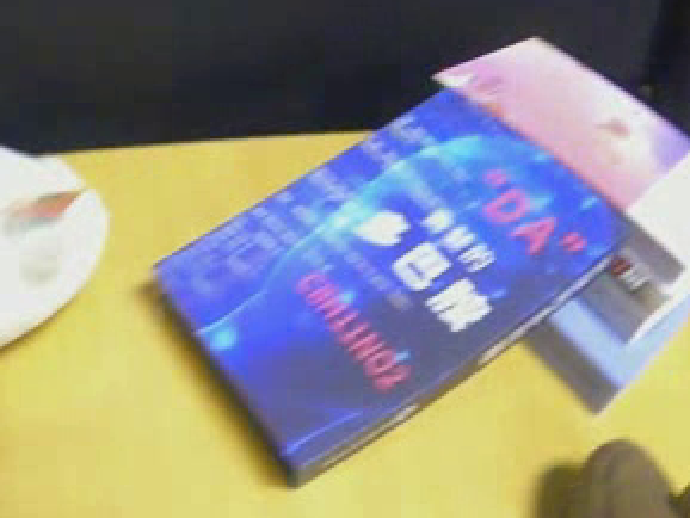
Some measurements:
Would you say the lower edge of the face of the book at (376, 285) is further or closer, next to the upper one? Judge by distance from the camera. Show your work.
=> Normal (right, down, forward): [-0.01, -0.58, -0.82]
Result: closer
